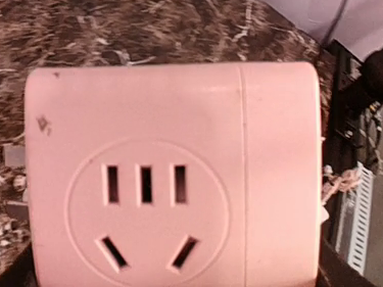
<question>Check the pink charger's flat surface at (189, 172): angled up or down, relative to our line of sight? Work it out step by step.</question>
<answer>Normal (right, down, forward): x=0.07, y=0.11, z=-0.99
Result: down</answer>
